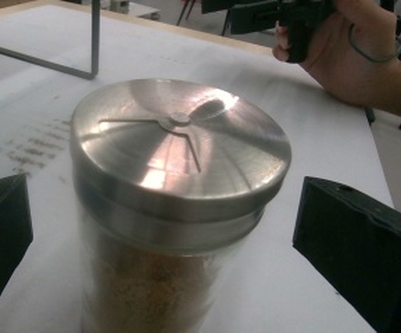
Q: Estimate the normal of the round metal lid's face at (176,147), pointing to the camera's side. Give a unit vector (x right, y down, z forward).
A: x=0.23, y=-0.74, z=-0.63
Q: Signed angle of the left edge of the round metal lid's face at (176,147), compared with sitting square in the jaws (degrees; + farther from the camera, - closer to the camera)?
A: -5
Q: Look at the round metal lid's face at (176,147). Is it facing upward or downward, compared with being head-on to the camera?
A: Upward.
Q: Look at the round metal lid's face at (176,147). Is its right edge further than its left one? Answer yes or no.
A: Yes.
